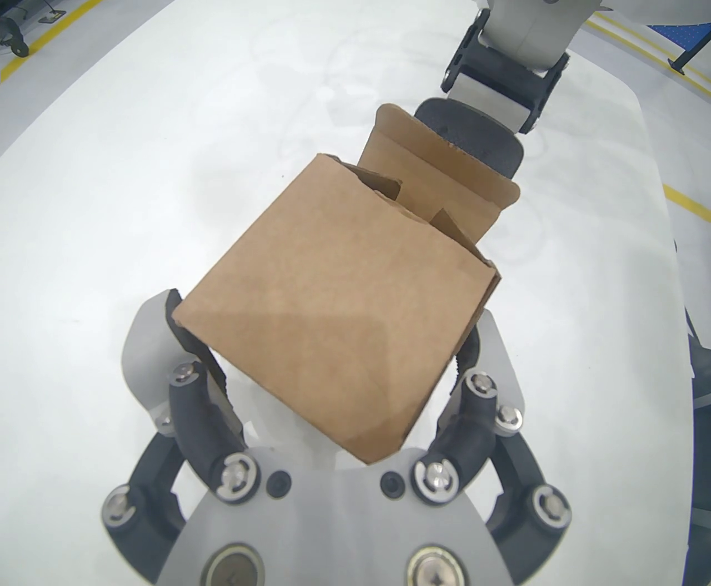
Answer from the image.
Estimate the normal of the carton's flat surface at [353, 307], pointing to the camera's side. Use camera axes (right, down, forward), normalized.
(0.20, -0.29, -0.94)

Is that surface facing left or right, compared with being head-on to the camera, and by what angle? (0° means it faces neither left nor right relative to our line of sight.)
Right by 12°

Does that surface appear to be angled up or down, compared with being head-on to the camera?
Up

